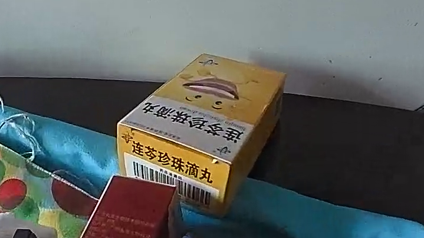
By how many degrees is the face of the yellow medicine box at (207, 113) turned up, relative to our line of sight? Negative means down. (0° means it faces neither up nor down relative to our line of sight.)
58
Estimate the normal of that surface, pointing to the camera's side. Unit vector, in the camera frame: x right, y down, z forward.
x=0.09, y=-0.84, z=-0.53
